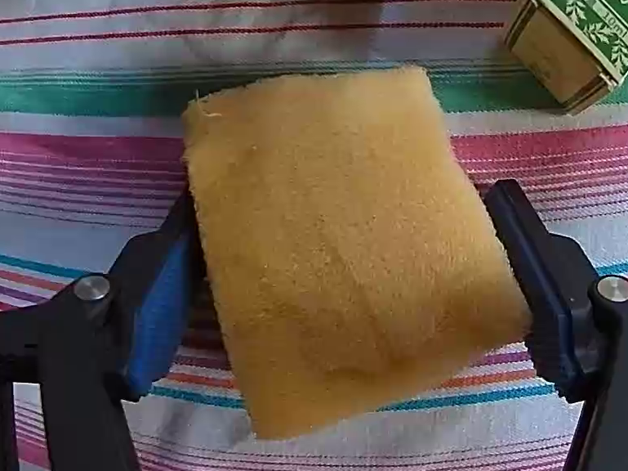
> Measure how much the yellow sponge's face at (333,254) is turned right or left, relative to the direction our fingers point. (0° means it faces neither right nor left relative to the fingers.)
left by 4 degrees
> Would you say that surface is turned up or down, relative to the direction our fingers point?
up
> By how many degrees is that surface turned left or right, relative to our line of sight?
left by 4 degrees
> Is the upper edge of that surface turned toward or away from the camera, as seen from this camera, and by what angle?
away from the camera by 6 degrees
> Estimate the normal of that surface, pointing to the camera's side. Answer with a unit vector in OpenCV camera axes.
x=-0.11, y=-0.14, z=-0.98
